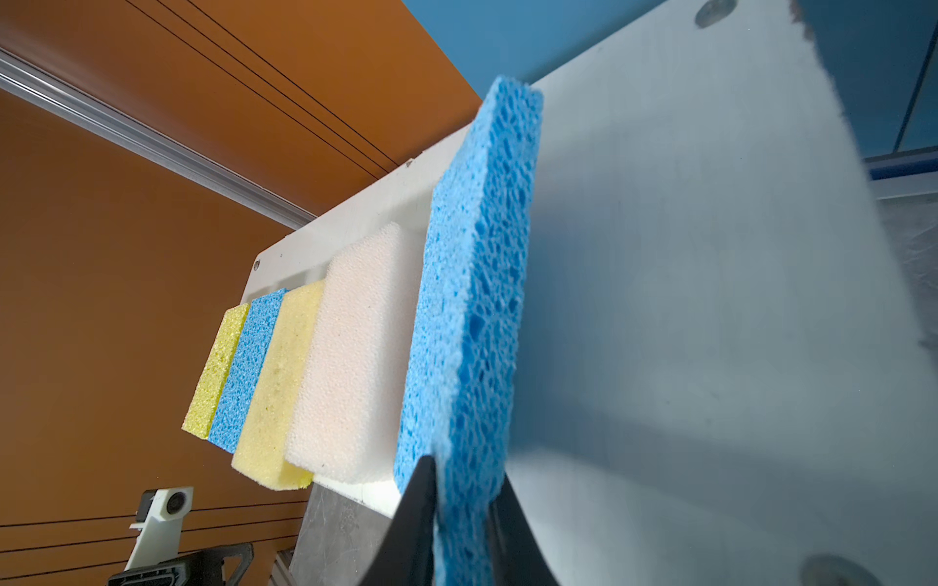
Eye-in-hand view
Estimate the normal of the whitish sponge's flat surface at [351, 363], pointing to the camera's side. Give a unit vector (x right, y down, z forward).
[-0.62, -0.30, -0.73]

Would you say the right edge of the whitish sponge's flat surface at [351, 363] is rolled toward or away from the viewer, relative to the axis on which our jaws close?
toward

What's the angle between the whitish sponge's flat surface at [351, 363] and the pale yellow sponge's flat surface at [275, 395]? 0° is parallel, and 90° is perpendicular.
1 degree

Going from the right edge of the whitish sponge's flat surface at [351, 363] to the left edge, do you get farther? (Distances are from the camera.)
yes

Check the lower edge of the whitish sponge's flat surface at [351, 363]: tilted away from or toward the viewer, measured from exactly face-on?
toward

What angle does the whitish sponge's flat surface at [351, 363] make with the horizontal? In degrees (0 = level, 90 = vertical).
2 degrees

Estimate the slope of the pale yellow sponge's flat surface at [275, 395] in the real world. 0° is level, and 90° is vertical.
1 degree

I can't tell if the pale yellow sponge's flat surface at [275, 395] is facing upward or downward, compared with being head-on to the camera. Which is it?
up

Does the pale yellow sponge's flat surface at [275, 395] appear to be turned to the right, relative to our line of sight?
no

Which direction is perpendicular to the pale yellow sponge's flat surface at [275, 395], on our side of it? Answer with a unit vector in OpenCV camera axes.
[-0.62, -0.32, -0.72]

